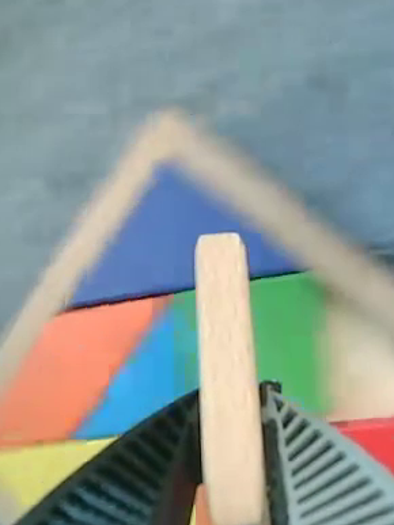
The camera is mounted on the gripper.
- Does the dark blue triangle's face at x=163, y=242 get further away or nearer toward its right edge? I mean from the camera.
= nearer
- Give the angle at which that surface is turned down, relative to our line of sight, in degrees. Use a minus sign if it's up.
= -6
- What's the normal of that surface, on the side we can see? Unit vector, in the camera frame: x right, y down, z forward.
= [-0.36, -0.07, -0.93]
